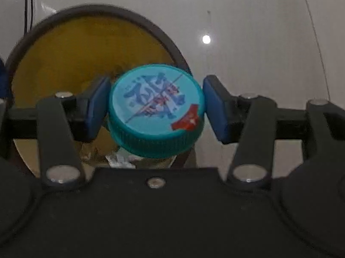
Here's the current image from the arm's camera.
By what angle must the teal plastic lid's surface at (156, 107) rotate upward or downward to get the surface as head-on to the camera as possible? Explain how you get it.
Normal (right, down, forward): x=0.02, y=-0.50, z=-0.86
Result: turn it 34 degrees downward
